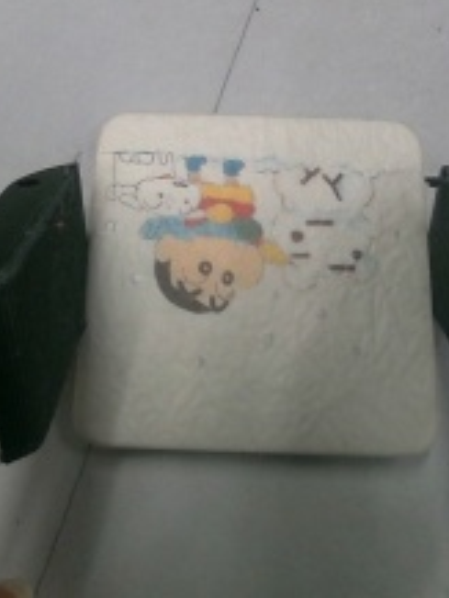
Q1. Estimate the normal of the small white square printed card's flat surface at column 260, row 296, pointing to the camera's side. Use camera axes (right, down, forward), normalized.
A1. x=0.02, y=-0.19, z=-0.98

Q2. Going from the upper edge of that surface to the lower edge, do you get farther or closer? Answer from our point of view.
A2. closer

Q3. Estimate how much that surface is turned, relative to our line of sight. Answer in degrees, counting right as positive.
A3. 5

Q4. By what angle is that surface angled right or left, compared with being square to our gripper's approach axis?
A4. 1° right

